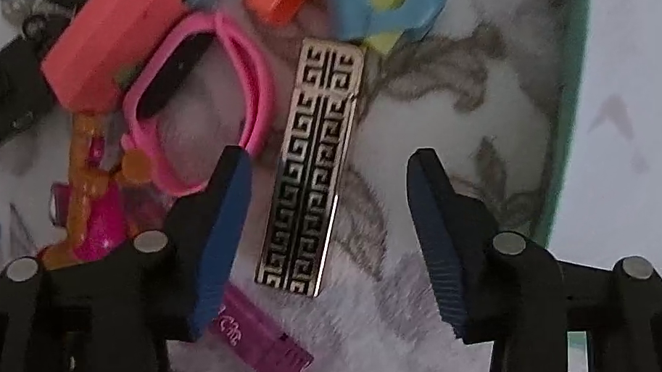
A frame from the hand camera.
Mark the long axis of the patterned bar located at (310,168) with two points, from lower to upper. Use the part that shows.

(289,294) and (331,40)

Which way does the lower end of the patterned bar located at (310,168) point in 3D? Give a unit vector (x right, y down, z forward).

[-0.16, 0.98, 0.11]

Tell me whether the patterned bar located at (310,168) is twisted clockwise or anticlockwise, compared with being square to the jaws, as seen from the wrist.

clockwise

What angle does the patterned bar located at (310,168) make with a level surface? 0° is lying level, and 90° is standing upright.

0 degrees

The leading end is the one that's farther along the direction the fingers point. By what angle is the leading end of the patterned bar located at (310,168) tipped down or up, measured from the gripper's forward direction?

up by 63 degrees

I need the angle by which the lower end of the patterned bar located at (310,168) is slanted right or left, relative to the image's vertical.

left by 10 degrees

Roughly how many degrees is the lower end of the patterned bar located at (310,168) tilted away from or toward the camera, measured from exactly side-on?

away by 5 degrees

